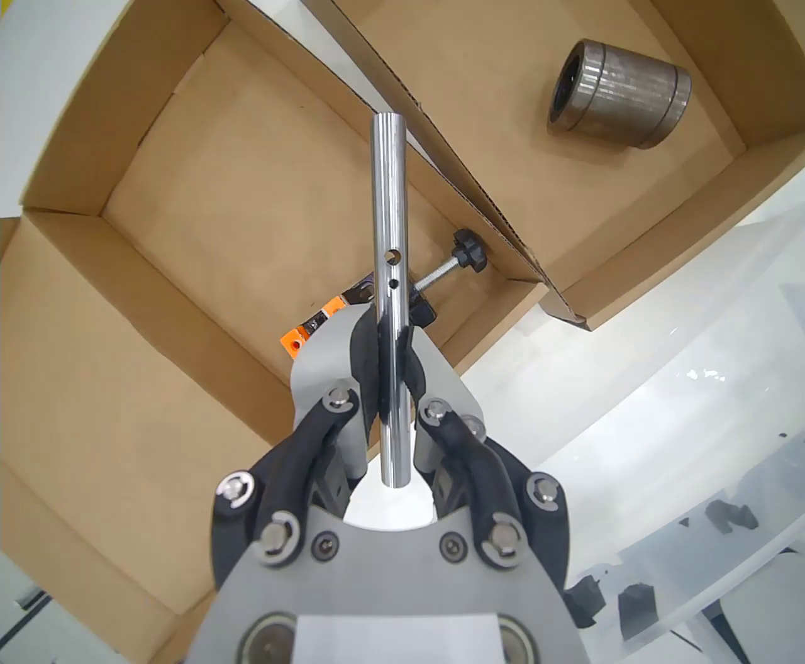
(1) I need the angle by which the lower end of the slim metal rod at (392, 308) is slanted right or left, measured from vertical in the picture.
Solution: 1° right.
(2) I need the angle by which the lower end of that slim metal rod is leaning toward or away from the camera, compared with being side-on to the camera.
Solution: 5° away from the camera.
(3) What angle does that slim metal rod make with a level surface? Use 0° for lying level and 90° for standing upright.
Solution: 4°.
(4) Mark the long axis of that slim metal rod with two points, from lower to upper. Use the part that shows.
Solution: (395, 487) and (388, 112)
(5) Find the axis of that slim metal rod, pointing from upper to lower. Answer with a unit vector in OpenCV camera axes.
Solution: x=0.01, y=0.99, z=0.14
